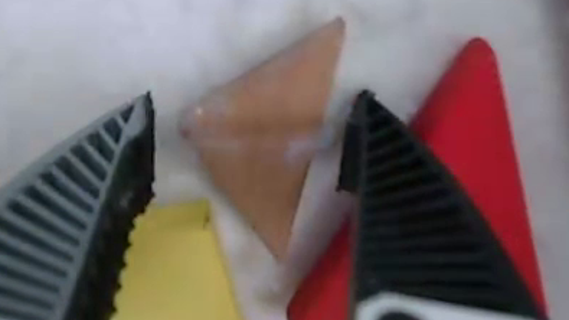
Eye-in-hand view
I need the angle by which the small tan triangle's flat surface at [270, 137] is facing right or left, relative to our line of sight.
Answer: 3° right
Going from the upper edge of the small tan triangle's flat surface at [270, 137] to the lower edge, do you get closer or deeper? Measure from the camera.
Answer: deeper
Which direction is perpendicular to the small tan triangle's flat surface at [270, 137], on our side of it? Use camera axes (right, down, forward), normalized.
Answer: x=0.07, y=0.50, z=-0.86
